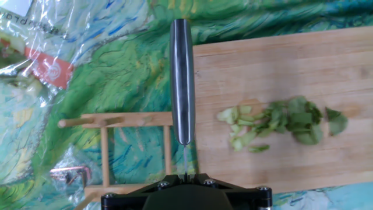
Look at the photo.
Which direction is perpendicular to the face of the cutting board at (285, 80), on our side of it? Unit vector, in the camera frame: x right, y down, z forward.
(0.02, 0.01, -1.00)

